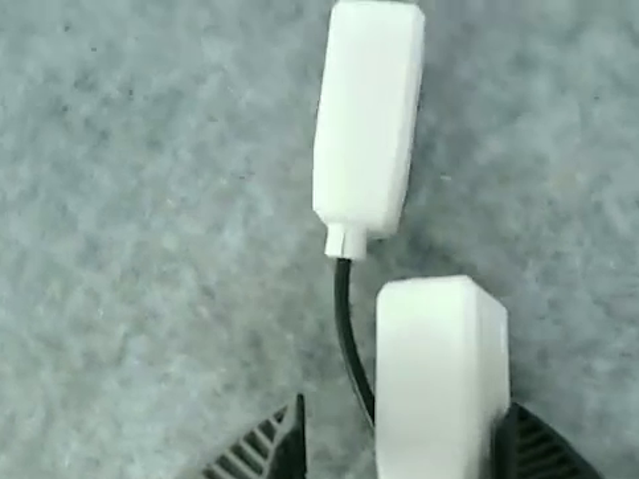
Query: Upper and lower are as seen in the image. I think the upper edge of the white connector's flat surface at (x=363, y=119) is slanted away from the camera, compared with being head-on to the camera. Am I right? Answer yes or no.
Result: Yes.
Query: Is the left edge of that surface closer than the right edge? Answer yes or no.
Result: No.
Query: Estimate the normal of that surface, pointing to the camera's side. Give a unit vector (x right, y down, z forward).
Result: [-0.21, -0.14, -0.97]
